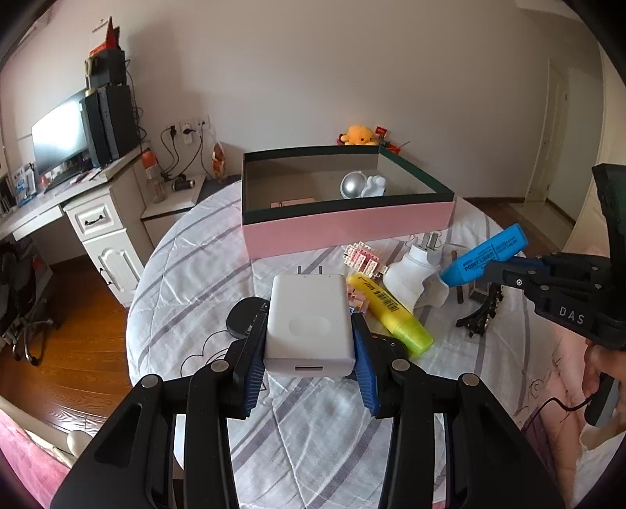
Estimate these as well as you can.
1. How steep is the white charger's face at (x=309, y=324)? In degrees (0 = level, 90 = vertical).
1 degree.
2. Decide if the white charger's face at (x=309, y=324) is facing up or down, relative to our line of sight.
Up.
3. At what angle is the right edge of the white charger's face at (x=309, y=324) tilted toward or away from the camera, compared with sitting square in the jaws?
Toward by 1 degree.
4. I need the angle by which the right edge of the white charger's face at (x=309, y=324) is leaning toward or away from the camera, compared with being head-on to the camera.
Away by 1 degree.
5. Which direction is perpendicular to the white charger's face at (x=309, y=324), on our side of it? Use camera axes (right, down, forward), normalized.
[0.02, -0.77, -0.64]
